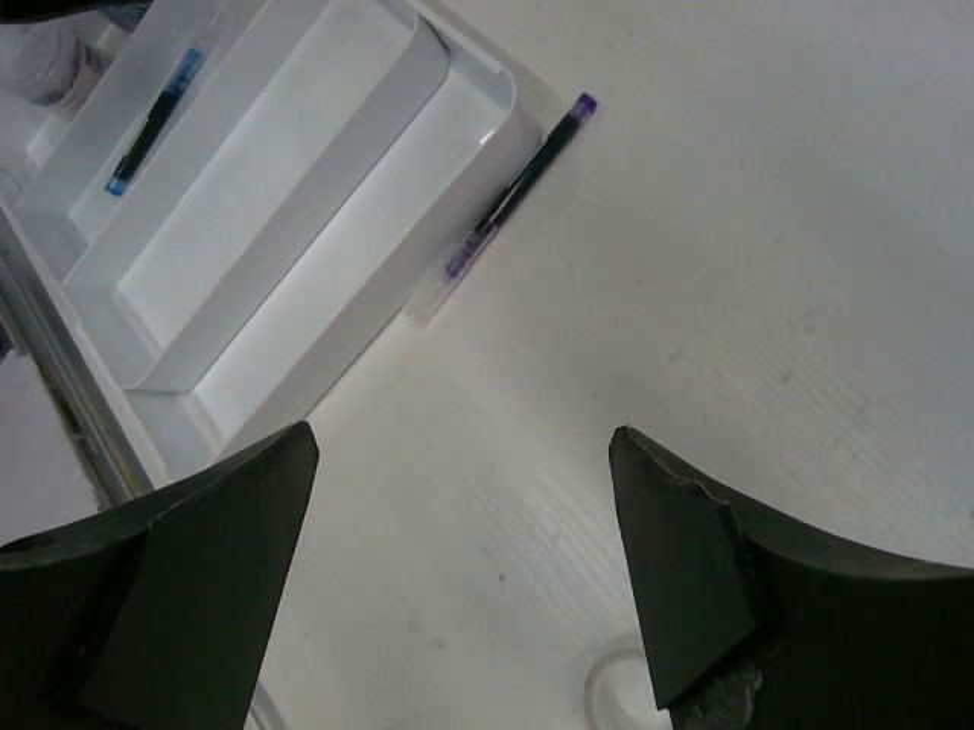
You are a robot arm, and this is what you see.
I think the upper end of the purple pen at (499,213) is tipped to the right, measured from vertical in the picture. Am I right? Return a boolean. True
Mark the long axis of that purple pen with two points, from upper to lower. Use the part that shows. (591,97) and (414,320)
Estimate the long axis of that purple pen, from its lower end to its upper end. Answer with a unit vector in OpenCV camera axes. (0.63, -0.76, -0.18)
